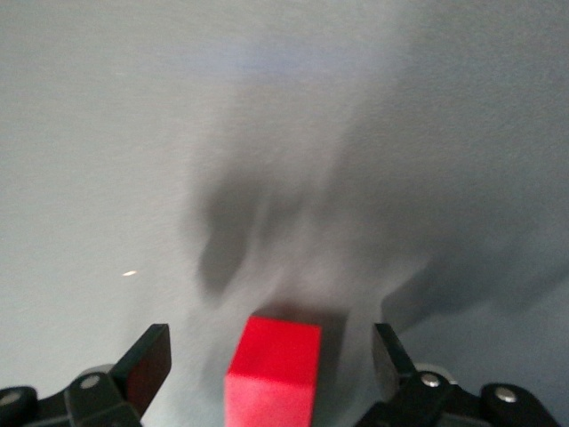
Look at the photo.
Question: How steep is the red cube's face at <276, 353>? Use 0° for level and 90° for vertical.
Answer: 88°

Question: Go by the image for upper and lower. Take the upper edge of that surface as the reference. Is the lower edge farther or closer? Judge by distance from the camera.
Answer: closer

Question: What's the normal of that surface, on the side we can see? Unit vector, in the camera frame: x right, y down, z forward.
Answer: [0.04, -0.93, -0.36]

